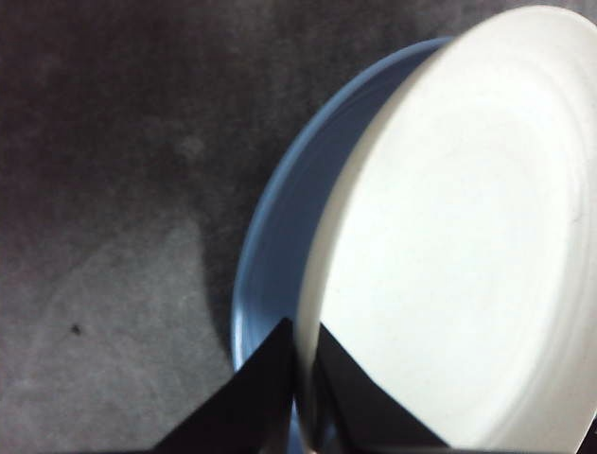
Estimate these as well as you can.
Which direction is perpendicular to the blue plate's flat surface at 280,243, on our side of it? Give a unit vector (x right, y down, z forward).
(0.43, 0.19, -0.88)
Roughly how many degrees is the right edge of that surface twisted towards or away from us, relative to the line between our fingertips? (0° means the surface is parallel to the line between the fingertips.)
away by 26 degrees
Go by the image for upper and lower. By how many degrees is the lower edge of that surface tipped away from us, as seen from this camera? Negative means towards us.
14
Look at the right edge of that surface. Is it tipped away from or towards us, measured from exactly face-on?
away
